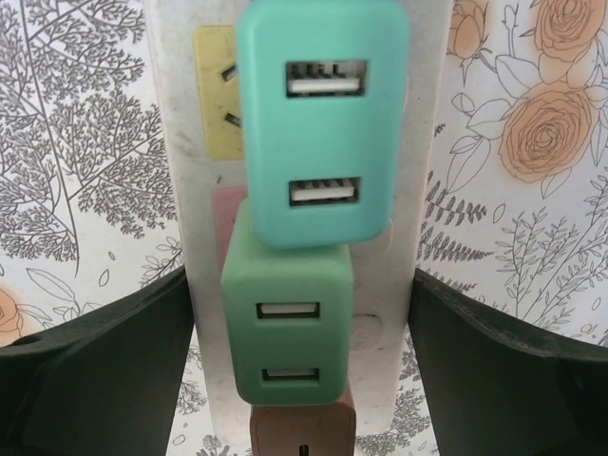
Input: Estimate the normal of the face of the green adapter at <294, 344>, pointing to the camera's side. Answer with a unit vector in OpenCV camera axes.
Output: [0.01, 0.48, -0.88]
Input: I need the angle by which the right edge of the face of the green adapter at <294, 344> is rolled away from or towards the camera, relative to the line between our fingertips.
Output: 1 degree away
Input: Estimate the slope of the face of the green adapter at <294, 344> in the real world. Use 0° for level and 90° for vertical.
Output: 7 degrees
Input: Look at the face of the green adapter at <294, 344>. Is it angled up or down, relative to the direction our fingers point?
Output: up
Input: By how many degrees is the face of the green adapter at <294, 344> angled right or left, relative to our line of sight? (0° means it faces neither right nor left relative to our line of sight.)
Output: 0 degrees
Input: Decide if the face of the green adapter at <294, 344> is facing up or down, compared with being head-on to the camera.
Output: down
